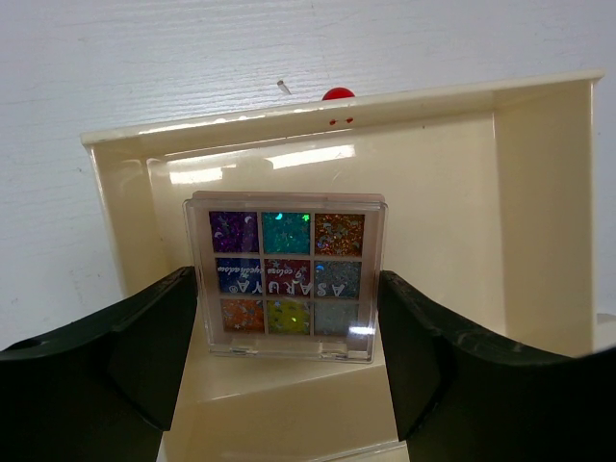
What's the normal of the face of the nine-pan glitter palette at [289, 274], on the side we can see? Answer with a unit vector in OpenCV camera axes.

x=-0.02, y=0.36, z=-0.93

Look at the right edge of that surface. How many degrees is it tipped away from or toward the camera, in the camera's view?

5 degrees toward

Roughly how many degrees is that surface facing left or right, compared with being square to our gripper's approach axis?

2 degrees left

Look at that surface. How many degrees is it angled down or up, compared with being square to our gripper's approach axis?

29 degrees up

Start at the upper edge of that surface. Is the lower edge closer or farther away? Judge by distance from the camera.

Farther away

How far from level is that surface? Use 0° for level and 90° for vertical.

17 degrees

